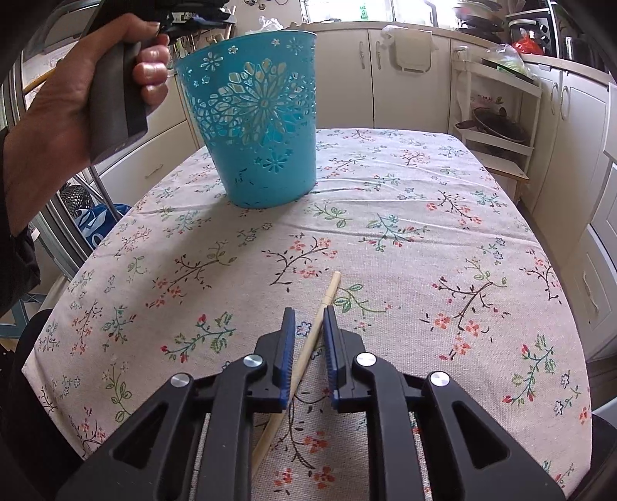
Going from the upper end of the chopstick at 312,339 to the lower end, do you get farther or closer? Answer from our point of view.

closer

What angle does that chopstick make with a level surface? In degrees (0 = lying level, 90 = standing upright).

1°

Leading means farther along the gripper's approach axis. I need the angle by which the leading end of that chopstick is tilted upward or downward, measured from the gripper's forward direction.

upward by 31°

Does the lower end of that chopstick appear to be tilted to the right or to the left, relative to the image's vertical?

to the left

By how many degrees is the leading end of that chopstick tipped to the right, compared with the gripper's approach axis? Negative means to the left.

22

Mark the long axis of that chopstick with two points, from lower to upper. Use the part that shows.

285,405 and 337,271

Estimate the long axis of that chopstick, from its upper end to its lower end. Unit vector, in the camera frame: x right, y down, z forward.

x=-0.34, y=0.66, z=-0.67

